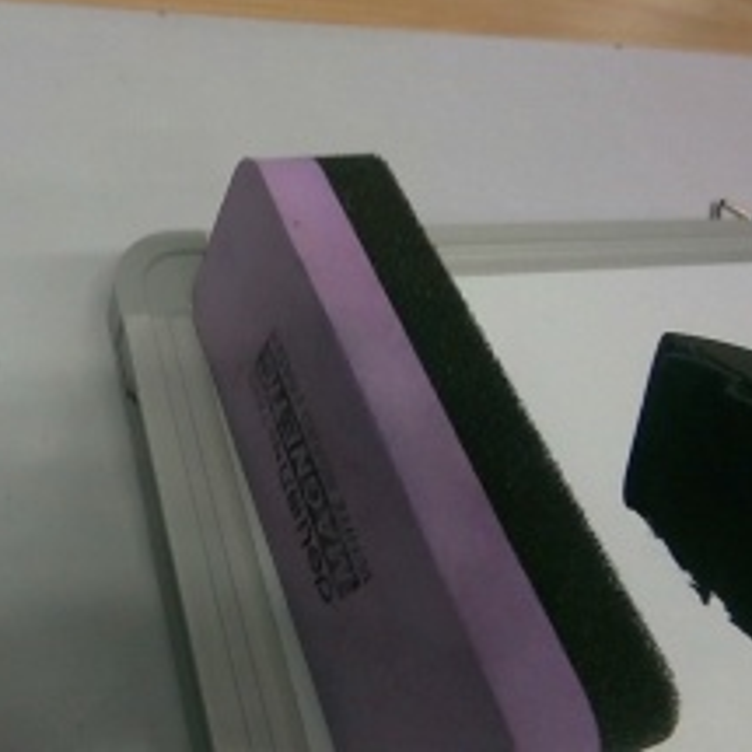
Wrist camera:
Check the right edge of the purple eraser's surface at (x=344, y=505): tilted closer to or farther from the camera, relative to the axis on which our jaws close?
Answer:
closer
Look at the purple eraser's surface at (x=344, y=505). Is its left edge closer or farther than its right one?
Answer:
farther
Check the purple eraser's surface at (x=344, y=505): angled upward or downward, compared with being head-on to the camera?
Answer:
down
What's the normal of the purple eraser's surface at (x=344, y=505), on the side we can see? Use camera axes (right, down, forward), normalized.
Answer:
(-0.82, 0.11, -0.56)
